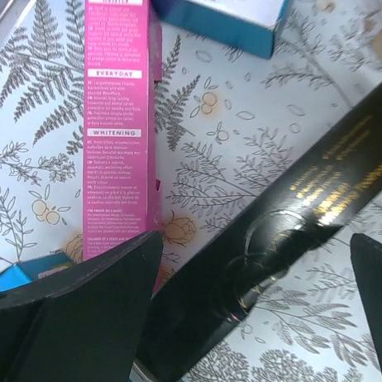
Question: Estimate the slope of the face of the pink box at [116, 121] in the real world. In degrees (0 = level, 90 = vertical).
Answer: 6 degrees

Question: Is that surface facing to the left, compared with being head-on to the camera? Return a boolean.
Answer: true

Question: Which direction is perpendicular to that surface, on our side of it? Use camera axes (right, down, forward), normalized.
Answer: (-0.07, -0.03, -1.00)

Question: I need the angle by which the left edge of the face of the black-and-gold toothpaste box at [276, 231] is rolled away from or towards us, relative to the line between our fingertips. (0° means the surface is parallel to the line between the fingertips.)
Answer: 3 degrees towards us

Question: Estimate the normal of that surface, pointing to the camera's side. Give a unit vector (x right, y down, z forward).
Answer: (-0.16, -0.02, -0.99)

